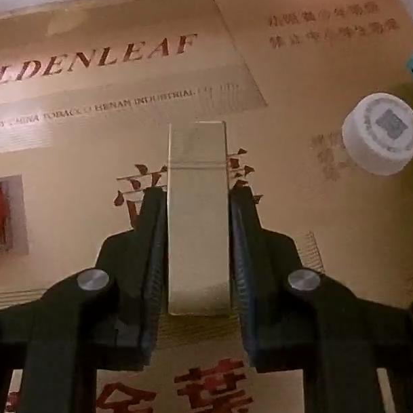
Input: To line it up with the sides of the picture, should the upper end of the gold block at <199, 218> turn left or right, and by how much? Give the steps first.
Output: Ends: upper <200, 121>; lower <198, 316>
Result: turn it 1° left
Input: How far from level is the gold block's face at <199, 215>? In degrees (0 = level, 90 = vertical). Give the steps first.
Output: Normal (right, down, forward): (0.00, -0.34, -0.94)
Up: (0.06, -0.40, -0.92)
Result: 5°
